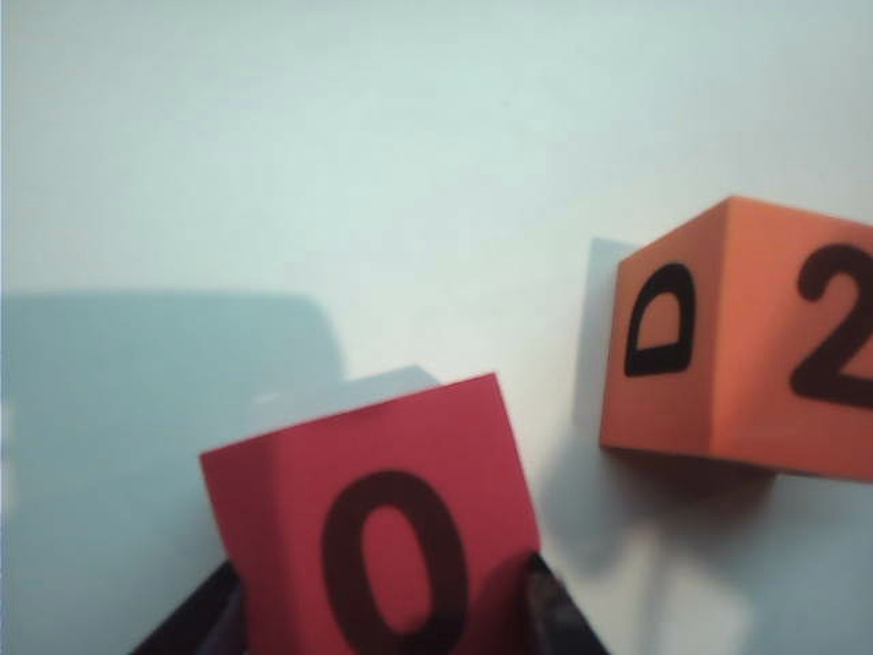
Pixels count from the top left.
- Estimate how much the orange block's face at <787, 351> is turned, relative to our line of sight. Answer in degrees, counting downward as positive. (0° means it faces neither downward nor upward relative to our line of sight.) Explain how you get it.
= Normal (right, down, forward): x=0.11, y=-0.14, z=-0.98
Result: -8
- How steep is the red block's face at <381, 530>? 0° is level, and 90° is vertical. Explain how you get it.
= Normal (right, down, forward): x=0.17, y=-0.17, z=-0.97
Up: x=0.14, y=-0.15, z=-0.98
Result: 2°
